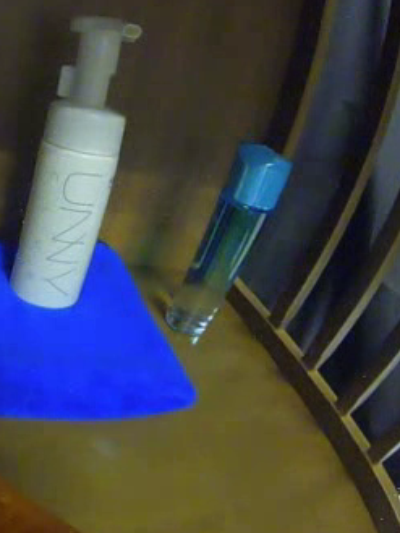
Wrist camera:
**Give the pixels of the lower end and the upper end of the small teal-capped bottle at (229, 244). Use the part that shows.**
(177, 336) and (269, 147)

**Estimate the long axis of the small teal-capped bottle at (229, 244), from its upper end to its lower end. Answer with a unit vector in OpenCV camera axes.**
[-0.37, 0.80, 0.46]

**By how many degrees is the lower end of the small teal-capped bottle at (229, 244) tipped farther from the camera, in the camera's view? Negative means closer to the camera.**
25

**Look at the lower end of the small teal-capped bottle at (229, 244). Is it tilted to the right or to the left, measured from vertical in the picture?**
Left

